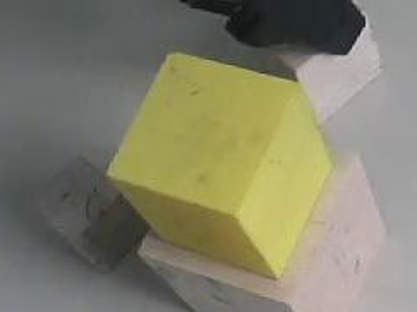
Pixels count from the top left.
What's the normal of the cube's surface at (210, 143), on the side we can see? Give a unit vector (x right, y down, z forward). x=-0.34, y=-0.50, z=-0.80
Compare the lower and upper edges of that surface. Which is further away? upper
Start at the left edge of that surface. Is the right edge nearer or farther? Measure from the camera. nearer
